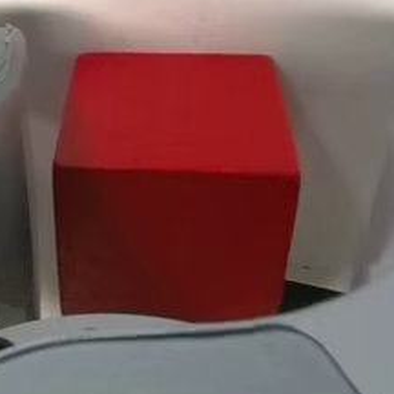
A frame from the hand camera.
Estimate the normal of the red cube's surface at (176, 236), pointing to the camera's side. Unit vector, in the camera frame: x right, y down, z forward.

(0.07, 0.57, -0.82)

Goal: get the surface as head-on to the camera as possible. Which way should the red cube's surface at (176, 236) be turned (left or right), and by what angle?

turn it 3 deg left

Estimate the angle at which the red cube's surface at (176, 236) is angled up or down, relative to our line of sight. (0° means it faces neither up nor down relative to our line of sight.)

38 deg down

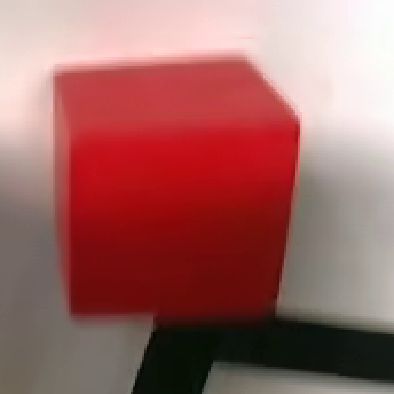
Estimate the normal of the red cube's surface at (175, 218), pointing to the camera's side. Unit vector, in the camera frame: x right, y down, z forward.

(0.25, 0.44, -0.86)

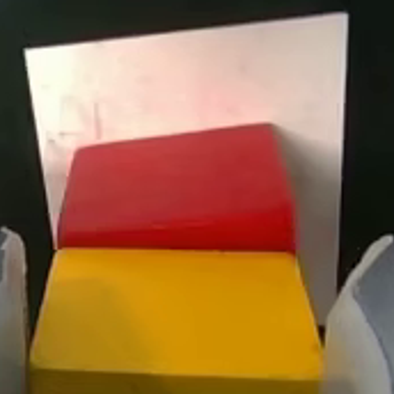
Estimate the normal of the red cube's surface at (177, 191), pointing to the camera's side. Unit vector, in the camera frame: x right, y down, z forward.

(-0.07, -0.92, -0.39)

